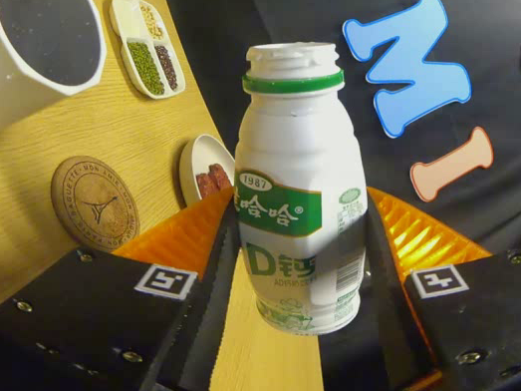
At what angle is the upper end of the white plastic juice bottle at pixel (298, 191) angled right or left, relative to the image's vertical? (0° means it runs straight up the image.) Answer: 4 degrees left
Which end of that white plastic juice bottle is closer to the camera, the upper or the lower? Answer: Upper
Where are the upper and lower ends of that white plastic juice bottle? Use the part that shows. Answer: (290, 43) and (309, 335)
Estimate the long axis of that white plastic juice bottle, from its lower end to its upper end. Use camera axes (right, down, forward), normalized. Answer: (-0.07, -0.91, -0.42)
